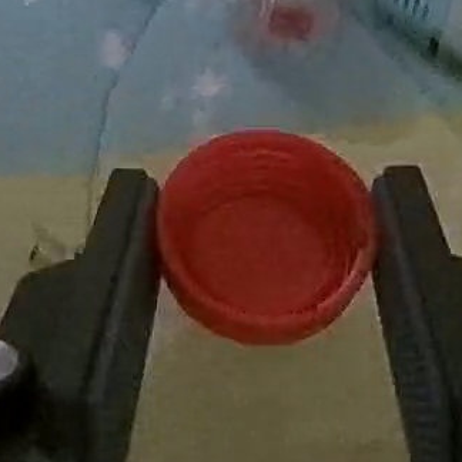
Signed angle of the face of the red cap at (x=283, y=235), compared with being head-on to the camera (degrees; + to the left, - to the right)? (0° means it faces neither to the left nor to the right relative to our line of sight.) 0
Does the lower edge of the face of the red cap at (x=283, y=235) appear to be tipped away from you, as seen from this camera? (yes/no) no
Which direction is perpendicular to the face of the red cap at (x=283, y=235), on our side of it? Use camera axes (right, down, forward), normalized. x=-0.05, y=-0.35, z=-0.93
